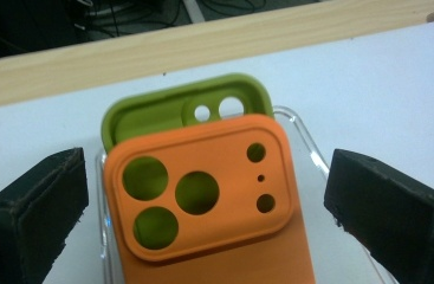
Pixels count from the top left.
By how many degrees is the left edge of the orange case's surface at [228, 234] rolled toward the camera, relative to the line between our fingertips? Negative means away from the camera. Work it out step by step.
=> Normal (right, down, forward): x=0.23, y=0.00, z=-0.97
Line between the fingertips: x=0.99, y=0.00, z=0.13
Result: 6
